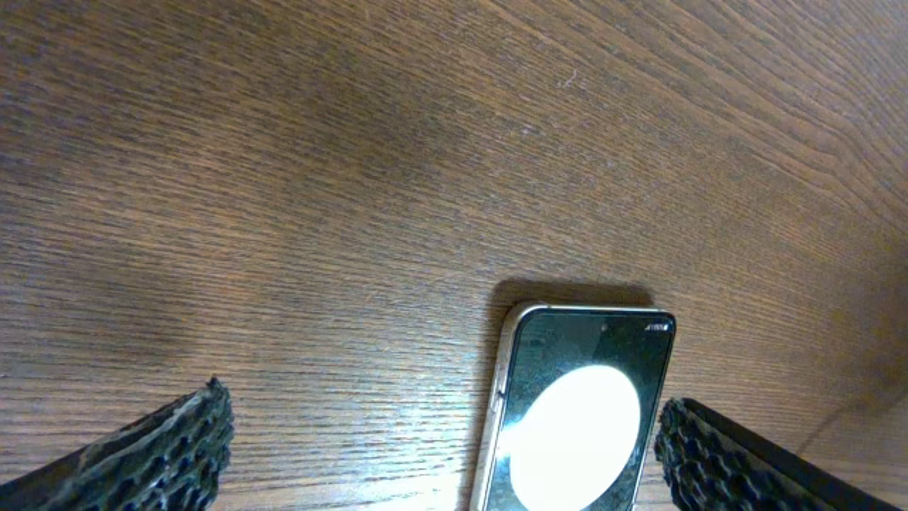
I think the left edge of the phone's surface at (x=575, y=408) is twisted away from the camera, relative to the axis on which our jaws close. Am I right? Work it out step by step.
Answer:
Normal (right, down, forward): [0.41, 0.18, -0.90]
Line between the fingertips: [1.00, 0.01, 0.00]
Result: no
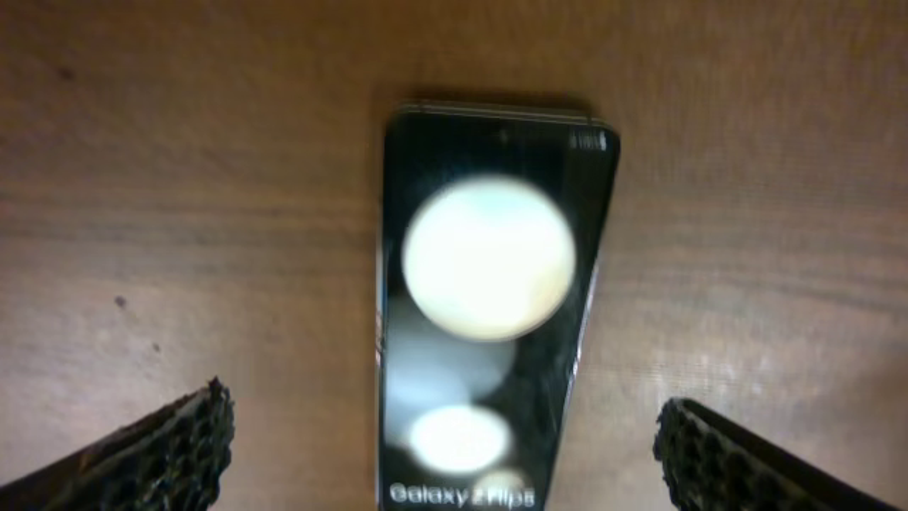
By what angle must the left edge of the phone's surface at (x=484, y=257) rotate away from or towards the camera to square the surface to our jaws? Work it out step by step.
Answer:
Normal (right, down, forward): [0.02, 0.37, -0.93]
Line between the fingertips: [1.00, 0.01, 0.00]
Result: turn it 1° away from the camera
